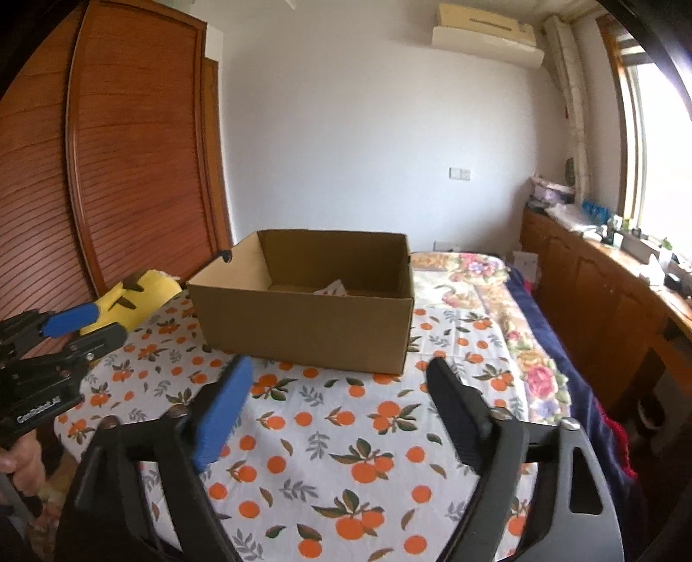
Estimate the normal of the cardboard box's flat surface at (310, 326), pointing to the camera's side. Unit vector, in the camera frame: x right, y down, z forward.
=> x=-0.15, y=0.49, z=-0.86
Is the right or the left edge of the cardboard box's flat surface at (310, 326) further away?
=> the left edge
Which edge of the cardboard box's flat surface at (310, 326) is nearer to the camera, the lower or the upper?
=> the upper edge
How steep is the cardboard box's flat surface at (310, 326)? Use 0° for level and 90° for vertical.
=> 88°
